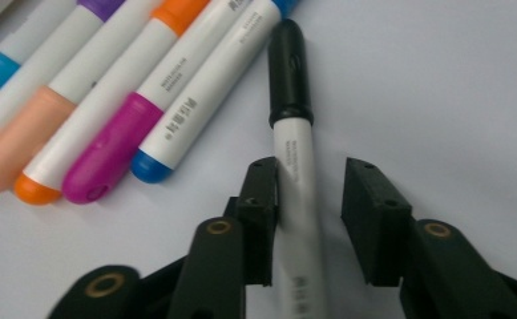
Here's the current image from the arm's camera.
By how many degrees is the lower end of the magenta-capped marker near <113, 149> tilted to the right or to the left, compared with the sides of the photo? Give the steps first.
Ends: lower <76, 203>; upper <147, 100>
Result: 35° left
